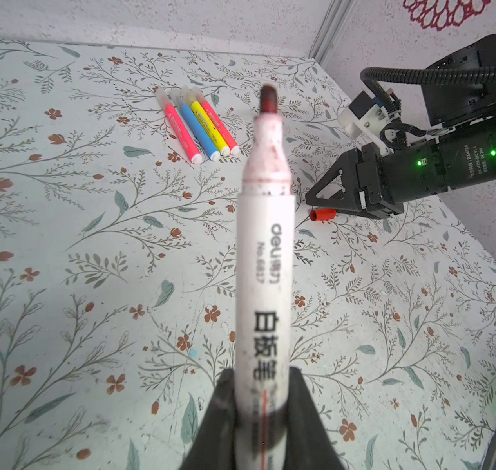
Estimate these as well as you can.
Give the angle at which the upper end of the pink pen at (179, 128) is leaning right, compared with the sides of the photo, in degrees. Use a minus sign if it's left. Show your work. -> Ends: upper (157, 88); lower (199, 163)
Result: -29
